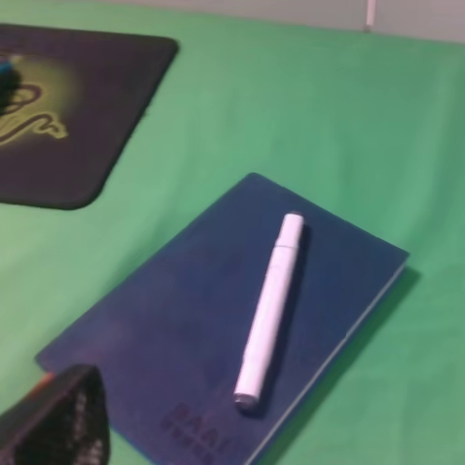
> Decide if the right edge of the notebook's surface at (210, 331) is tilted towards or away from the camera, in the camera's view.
towards
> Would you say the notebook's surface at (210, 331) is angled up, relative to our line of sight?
yes
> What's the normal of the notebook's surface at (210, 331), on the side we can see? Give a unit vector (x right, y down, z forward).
[-0.12, -0.64, -0.76]
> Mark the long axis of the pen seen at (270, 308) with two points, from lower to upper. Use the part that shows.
(243, 410) and (295, 212)
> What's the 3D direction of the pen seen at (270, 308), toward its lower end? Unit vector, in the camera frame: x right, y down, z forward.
[-0.26, 0.77, -0.58]
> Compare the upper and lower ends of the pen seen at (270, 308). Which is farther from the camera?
upper
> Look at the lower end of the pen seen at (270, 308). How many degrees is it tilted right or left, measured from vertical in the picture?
15° left
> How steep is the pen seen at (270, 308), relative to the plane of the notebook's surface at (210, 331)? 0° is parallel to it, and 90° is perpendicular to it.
2°
